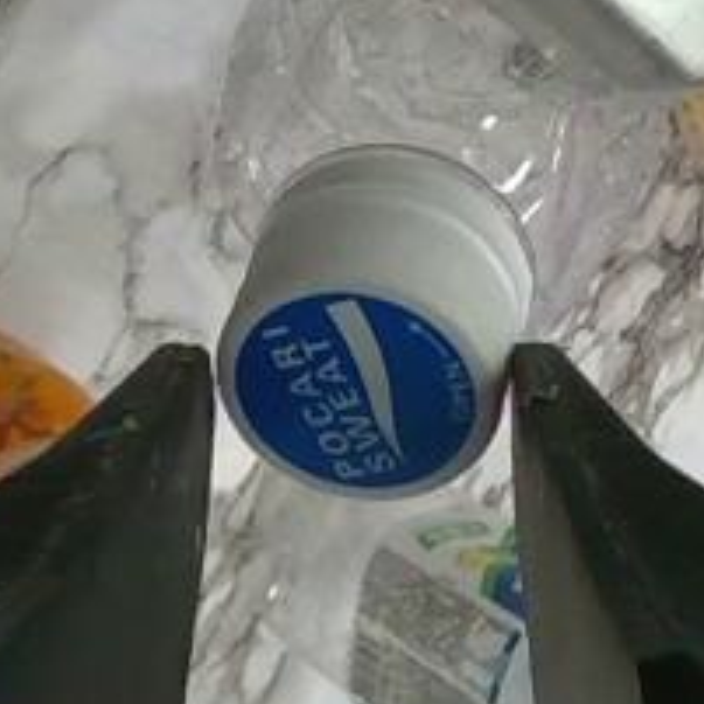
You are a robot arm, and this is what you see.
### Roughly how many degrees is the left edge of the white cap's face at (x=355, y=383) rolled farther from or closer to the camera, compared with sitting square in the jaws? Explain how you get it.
Normal (right, down, forward): (-0.21, 0.58, -0.79)
Line between the fingertips: (1.00, -0.01, -0.05)
Result: Farther by 10°.

